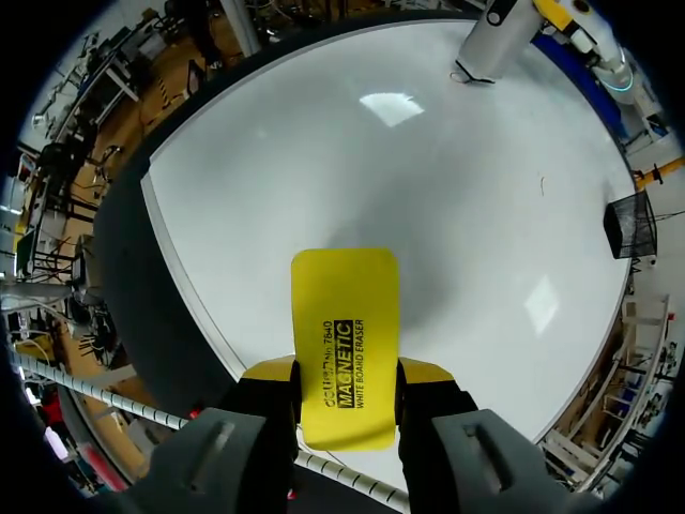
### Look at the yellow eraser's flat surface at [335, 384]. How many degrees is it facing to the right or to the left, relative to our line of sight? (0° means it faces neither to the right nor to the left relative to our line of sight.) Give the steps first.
Normal (right, down, forward): [-0.04, -0.15, -0.99]
Result: 5° to the left

